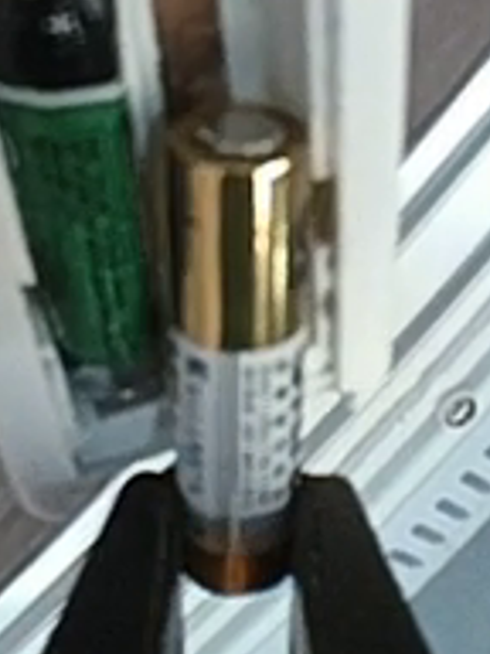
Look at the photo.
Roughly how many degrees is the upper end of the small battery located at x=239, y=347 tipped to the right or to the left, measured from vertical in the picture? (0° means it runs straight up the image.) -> To the left by 2°.
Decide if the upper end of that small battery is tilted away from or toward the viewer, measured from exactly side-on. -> Toward the viewer.
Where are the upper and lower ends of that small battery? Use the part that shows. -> x=232, y=103 and x=247, y=591
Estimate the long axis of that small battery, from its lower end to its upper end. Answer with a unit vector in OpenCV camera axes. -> [-0.02, -0.79, -0.62]
